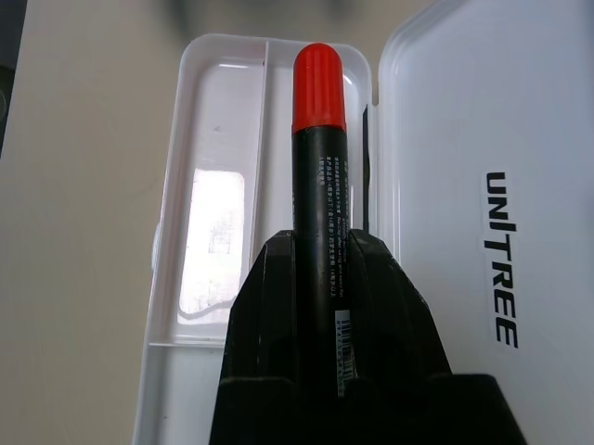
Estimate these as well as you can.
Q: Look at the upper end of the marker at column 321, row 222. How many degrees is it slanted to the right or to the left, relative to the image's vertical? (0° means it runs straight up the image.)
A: left by 1 degree
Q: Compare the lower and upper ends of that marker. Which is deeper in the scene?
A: upper
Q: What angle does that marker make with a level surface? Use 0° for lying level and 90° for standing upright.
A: 4 degrees
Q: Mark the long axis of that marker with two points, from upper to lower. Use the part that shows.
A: column 319, row 43 and column 322, row 401
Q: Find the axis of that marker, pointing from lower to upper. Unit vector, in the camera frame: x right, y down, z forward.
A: (0.00, -0.99, 0.15)
